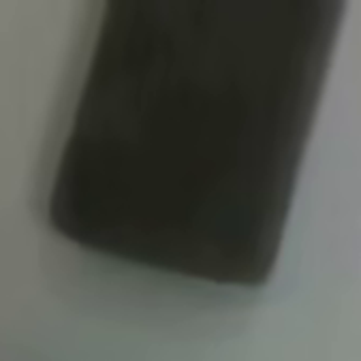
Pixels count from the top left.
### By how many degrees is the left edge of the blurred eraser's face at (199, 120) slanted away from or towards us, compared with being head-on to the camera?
Away from us by 4 degrees.

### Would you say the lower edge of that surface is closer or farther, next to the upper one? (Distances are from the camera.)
Closer.

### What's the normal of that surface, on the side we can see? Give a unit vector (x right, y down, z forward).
(-0.08, -0.22, -0.97)

